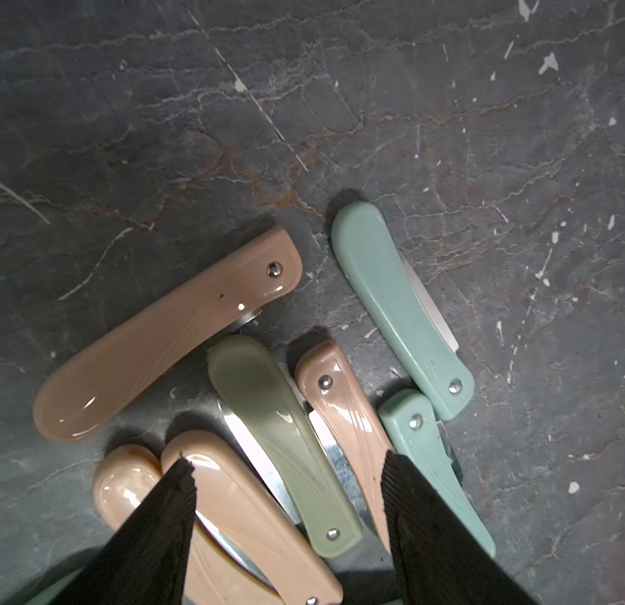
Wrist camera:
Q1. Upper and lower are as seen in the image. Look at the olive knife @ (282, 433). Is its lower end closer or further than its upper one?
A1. further

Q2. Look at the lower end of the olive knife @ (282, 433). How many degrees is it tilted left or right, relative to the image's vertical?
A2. right by 30 degrees

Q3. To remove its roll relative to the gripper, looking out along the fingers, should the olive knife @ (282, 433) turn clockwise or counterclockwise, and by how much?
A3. turn it clockwise by 27 degrees

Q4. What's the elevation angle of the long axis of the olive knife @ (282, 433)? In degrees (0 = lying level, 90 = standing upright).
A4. 2 degrees

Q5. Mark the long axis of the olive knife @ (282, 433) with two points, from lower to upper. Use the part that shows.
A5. (349, 550) and (227, 336)

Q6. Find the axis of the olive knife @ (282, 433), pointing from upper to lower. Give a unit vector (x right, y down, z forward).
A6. x=0.43, y=0.85, z=0.32

